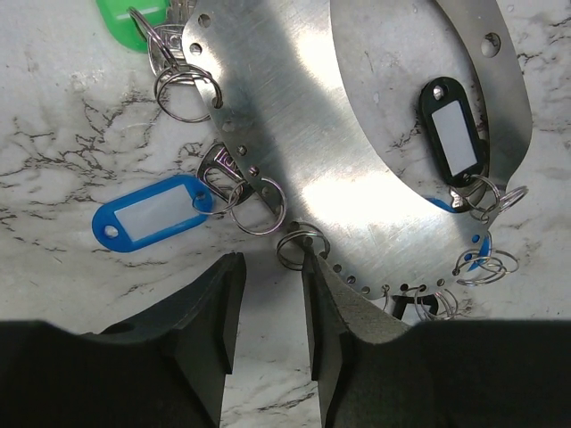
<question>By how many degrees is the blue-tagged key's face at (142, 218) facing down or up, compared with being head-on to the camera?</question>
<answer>Down by 19 deg</answer>
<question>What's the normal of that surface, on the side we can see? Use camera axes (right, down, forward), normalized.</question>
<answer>(0.19, 0.32, -0.93)</answer>
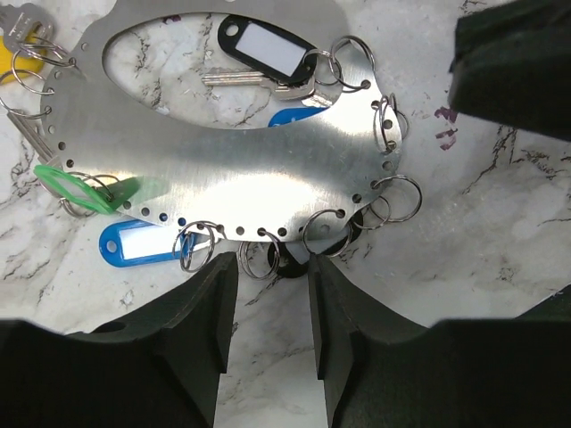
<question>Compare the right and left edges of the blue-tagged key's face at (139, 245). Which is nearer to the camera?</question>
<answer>The right edge</answer>
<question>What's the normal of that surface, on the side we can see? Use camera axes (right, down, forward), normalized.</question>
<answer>(-0.09, -0.01, -1.00)</answer>
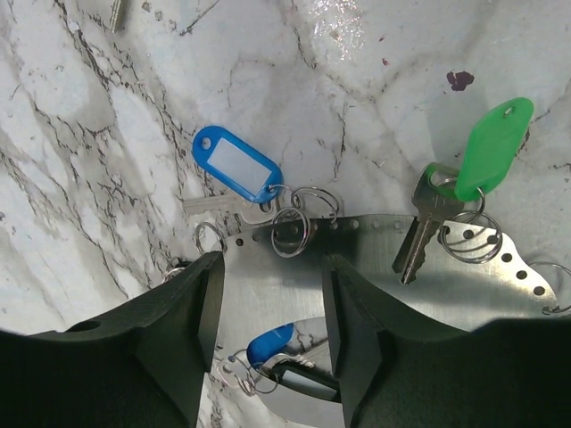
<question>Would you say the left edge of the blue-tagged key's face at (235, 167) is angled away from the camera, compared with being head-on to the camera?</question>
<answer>Yes</answer>
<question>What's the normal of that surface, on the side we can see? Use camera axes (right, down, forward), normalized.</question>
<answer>(-0.22, 0.11, -0.97)</answer>
